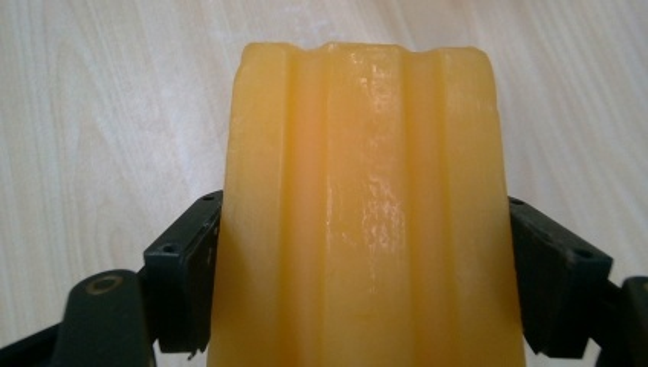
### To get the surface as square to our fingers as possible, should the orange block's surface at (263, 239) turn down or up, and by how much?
turn it 29° down

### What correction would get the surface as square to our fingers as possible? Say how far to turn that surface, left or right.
0°

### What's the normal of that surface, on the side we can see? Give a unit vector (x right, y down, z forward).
x=0.02, y=-0.20, z=-0.98

